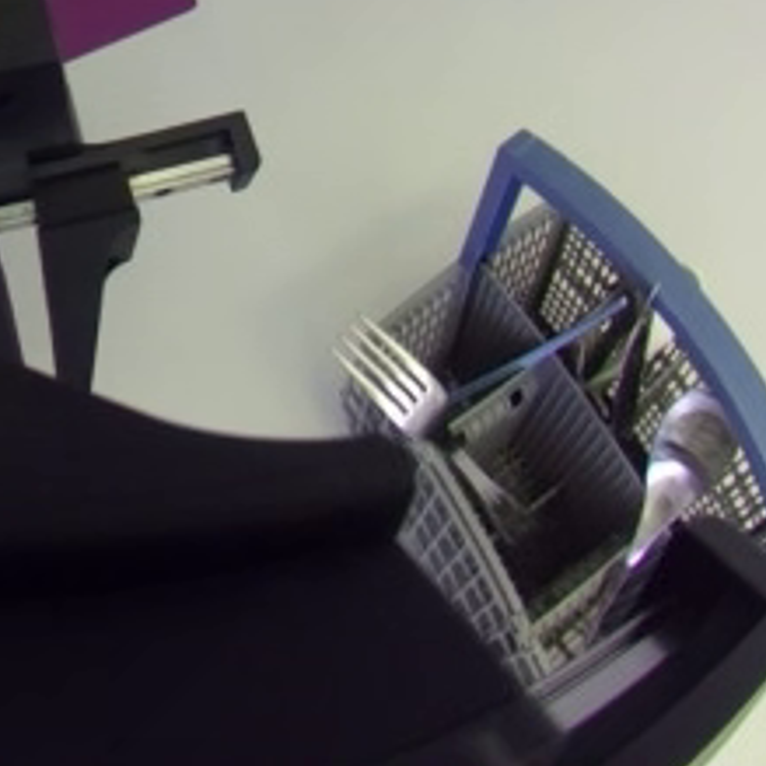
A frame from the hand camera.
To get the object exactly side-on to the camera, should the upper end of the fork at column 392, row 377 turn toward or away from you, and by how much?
Turn it away from me by 1 degree.
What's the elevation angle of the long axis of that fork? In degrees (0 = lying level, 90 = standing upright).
15 degrees.
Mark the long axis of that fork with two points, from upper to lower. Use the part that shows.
column 348, row 331 and column 435, row 424
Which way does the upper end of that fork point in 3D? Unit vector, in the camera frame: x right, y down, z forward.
[-0.71, -0.71, -0.01]
